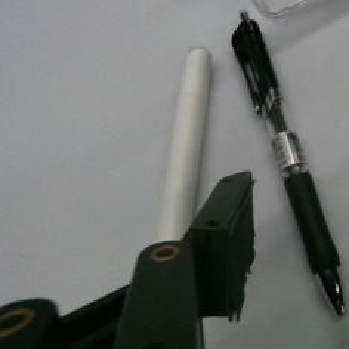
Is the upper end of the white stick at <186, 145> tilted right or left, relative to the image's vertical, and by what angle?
9 degrees right
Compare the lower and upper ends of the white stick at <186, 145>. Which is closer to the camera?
Lower
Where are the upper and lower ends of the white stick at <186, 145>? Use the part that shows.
<201, 47> and <172, 241>
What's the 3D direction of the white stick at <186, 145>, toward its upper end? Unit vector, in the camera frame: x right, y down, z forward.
x=0.14, y=-0.95, z=0.27
